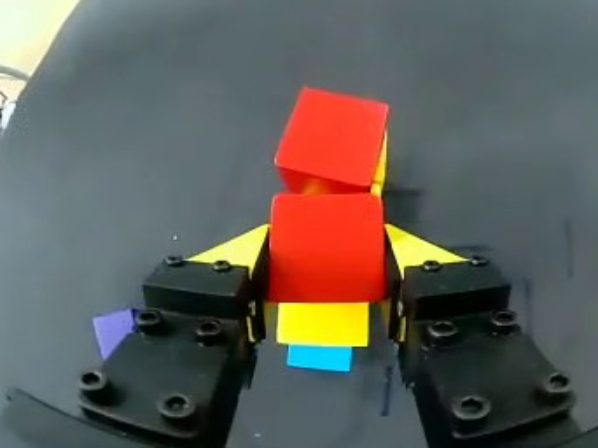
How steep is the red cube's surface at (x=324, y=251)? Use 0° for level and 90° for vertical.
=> 10°
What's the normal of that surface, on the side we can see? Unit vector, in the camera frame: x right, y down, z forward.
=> x=-0.09, y=-0.11, z=-0.99
